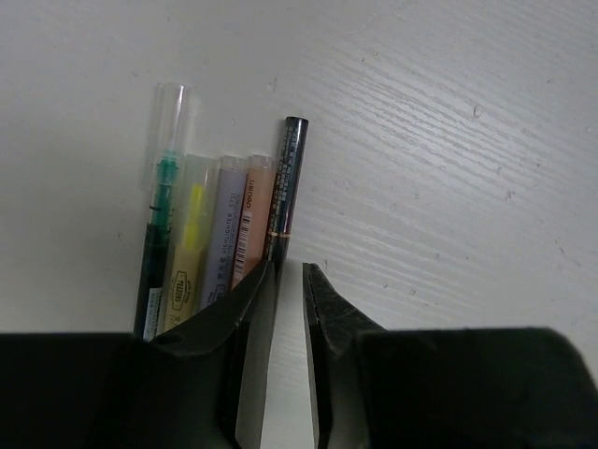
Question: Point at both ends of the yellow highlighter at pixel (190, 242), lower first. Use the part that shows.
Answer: (176, 331) and (204, 157)

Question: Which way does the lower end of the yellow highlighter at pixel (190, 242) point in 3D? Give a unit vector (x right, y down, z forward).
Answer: [-0.18, 0.98, 0.04]

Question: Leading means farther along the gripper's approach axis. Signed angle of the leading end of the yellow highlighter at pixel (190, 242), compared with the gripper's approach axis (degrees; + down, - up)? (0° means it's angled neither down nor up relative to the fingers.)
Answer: -42

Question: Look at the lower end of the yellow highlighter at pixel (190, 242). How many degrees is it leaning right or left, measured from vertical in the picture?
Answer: Left by 9 degrees

